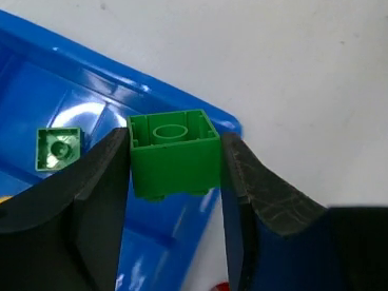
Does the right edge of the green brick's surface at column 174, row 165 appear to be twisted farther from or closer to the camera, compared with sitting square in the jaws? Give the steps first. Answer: Normal (right, down, forward): [0.19, 0.42, -0.89]
Line between the fingertips: [1.00, 0.00, 0.00]
Result: farther
